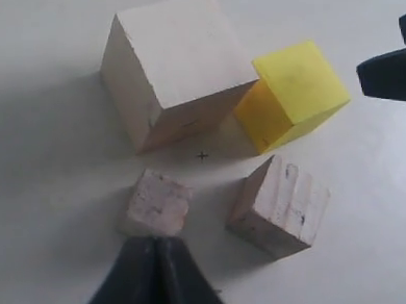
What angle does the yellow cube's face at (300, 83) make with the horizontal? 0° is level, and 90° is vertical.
0°

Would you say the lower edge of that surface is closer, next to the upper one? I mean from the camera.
yes

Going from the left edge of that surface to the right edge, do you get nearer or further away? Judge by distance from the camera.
further away

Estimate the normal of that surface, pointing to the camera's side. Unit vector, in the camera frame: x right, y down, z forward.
[0.32, -0.38, -0.87]

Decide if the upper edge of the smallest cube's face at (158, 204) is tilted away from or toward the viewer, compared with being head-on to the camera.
away

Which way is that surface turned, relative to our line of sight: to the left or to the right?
right

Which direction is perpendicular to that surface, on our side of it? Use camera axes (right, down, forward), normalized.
[0.31, -0.36, -0.88]

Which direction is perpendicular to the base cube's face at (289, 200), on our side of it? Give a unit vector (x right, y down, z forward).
[0.34, -0.39, -0.85]

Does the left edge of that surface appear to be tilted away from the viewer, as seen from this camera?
no

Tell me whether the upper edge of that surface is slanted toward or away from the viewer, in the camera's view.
away

